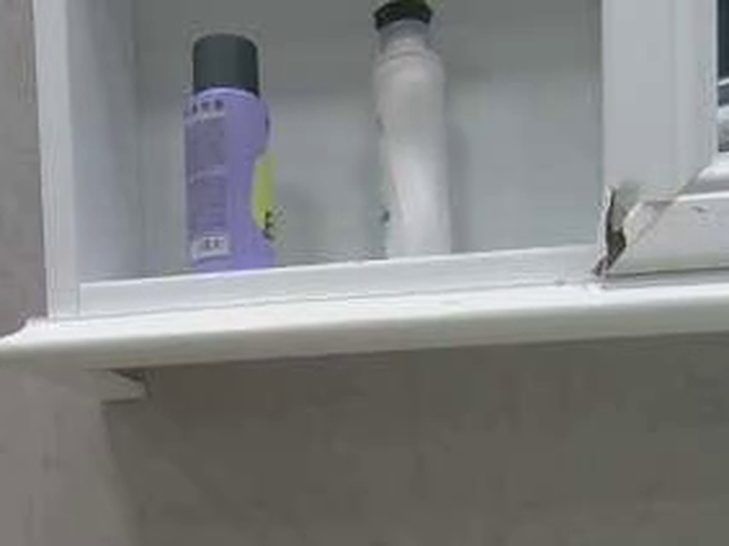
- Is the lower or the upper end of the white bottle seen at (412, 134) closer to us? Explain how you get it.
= Ends: upper (403, 0); lower (421, 255)
Axis, lower to upper (right, down, forward): [-0.07, -0.95, 0.29]
Result: the lower end
